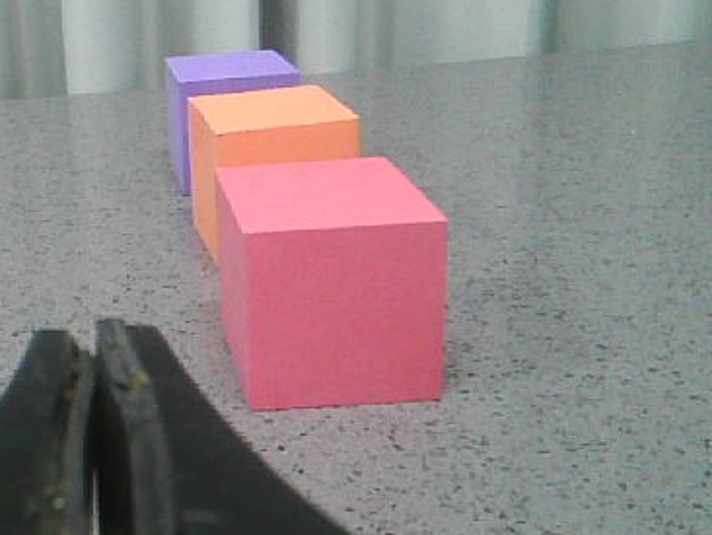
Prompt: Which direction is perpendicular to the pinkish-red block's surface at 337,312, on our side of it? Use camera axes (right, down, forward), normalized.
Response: [0.24, 0.42, -0.88]

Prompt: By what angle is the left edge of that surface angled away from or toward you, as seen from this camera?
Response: 14 deg toward me

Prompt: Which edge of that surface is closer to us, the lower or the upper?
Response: the upper edge

